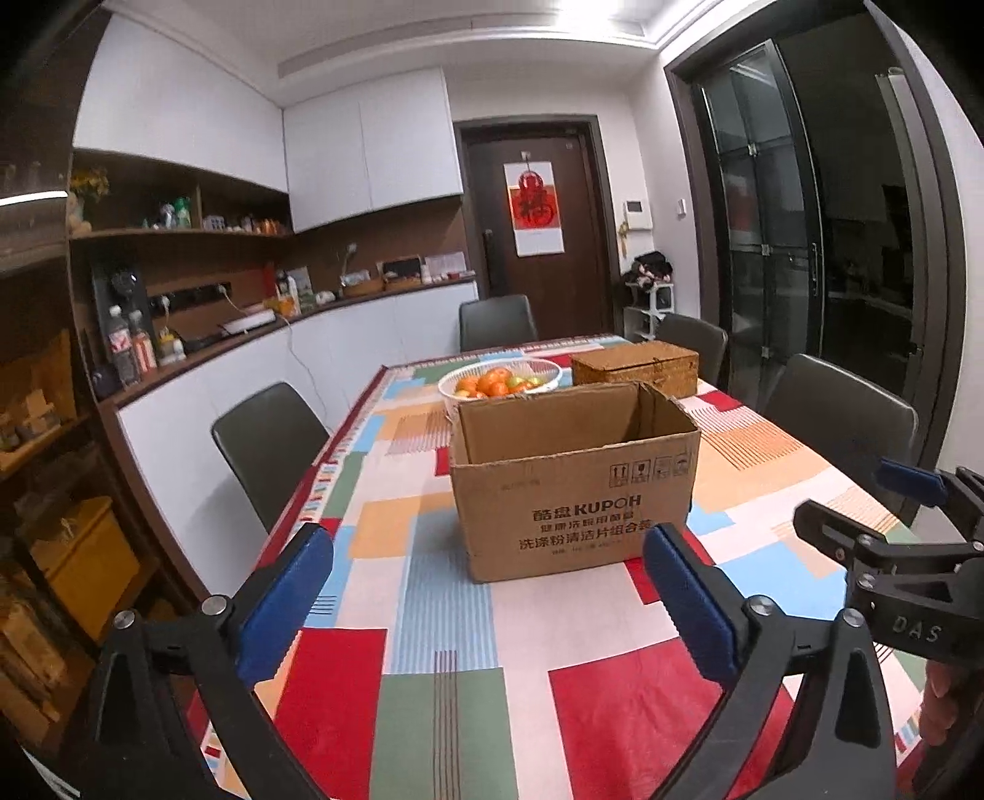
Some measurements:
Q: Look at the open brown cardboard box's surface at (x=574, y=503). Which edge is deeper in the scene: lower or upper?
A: Lower
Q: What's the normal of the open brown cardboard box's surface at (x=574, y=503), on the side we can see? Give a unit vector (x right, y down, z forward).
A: [0.02, 0.38, -0.93]
